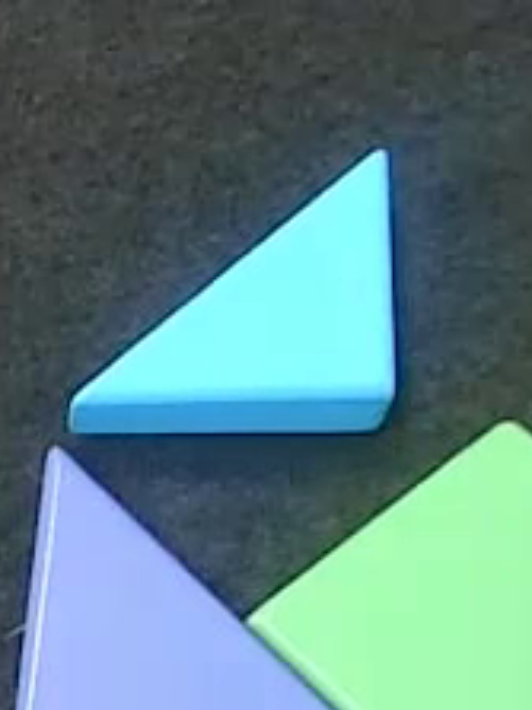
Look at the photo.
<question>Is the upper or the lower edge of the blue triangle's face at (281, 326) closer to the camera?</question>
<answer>the lower edge</answer>
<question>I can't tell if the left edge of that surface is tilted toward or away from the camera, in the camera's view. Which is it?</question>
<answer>toward the camera</answer>
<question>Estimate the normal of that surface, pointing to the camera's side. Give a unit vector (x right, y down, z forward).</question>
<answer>x=0.11, y=-0.56, z=-0.82</answer>
